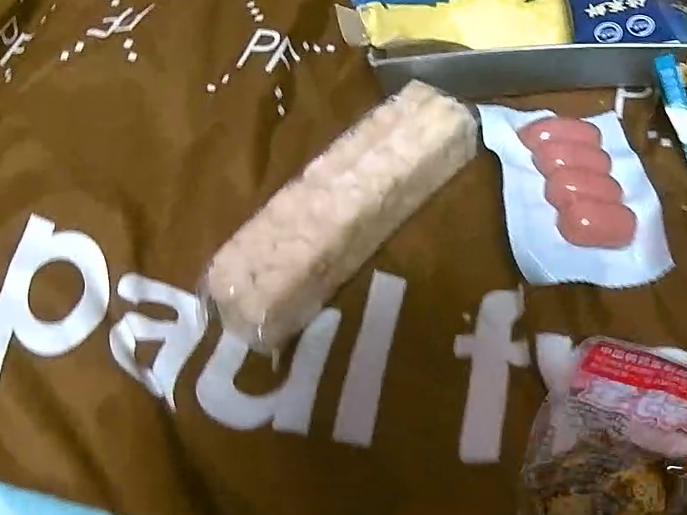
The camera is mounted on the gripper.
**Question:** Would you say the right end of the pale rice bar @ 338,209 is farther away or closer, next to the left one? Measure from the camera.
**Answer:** farther away

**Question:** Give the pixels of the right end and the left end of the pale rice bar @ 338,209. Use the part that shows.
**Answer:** 462,99 and 225,330

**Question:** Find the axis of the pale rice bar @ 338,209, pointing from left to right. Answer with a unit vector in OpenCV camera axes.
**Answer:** (0.64, -0.66, 0.40)

